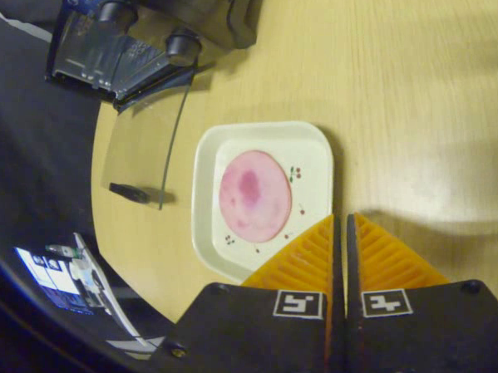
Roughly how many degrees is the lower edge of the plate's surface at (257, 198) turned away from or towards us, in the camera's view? 5° away from us.
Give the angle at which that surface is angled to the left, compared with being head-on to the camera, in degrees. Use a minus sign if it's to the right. 44
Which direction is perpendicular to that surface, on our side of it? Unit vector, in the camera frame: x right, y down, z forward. x=-0.72, y=0.02, z=-0.70
